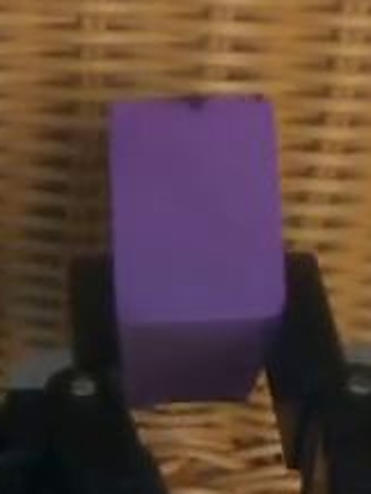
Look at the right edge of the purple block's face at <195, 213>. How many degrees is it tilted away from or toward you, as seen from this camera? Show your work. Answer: Normal (right, down, forward): (0.07, -0.53, -0.85)
Result: Away by 5 deg.
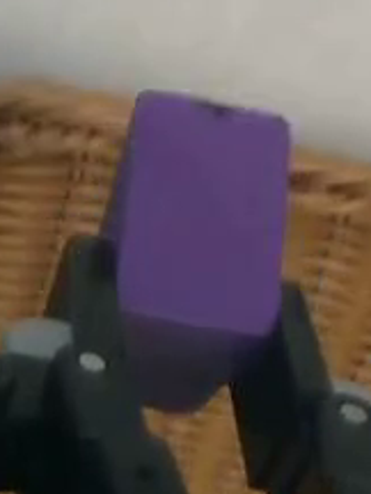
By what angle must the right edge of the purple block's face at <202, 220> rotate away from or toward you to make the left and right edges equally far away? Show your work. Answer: Normal (right, down, forward): (0.25, -0.54, -0.81)
Result: Turn it toward me by 18 deg.
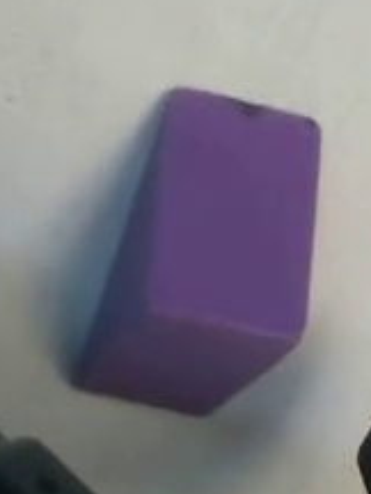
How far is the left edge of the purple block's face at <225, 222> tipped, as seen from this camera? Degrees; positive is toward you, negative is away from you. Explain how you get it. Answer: Normal (right, down, forward): (0.33, -0.38, -0.86)
Result: 23
